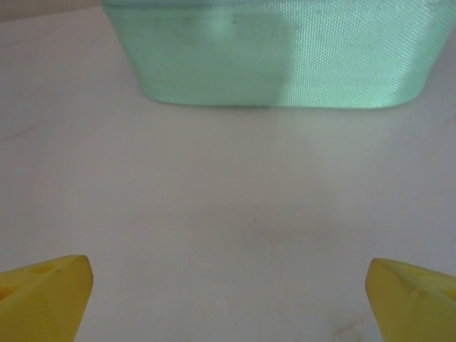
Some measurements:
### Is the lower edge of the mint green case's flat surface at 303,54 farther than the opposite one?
Yes.

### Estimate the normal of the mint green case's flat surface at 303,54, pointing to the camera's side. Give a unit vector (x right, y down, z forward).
(-0.15, 0.83, -0.55)

